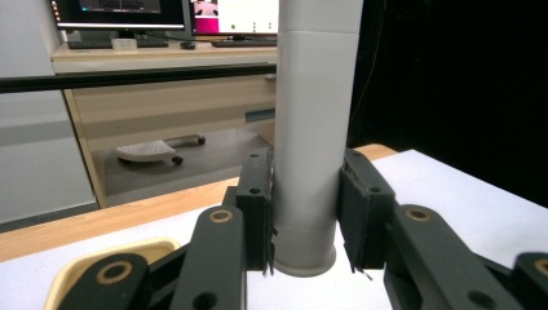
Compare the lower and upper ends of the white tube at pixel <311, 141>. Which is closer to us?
Upper
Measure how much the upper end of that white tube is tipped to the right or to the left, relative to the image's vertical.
Right by 5°
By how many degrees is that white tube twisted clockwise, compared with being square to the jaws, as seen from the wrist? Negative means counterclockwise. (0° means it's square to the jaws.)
3
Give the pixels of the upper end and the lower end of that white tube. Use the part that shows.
<322, 0> and <300, 276>
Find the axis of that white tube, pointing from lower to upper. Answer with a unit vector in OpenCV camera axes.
x=0.04, y=-0.96, z=-0.26
